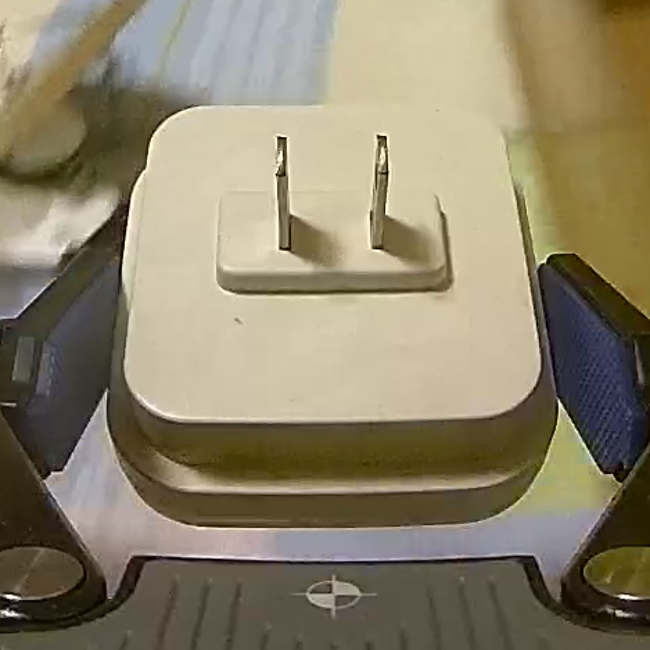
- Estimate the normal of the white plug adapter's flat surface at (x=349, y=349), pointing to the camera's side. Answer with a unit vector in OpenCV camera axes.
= (0.00, -0.53, -0.85)
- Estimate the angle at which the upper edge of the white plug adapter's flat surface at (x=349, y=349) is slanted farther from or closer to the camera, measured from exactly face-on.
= 31° farther from the camera
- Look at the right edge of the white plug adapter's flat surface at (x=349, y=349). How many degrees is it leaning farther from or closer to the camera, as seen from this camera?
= 1° farther from the camera
